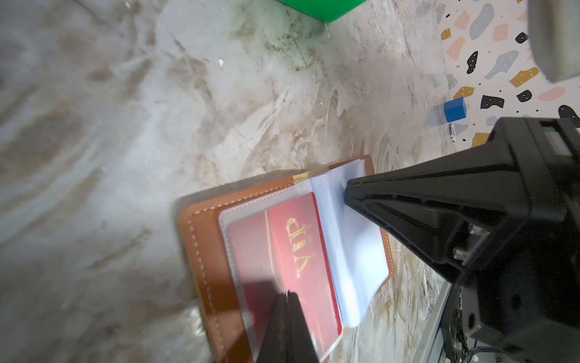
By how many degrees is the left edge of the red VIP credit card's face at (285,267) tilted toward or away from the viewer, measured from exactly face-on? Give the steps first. Normal (right, down, forward): [0.65, -0.11, -0.75]
Result: toward the viewer by 40 deg
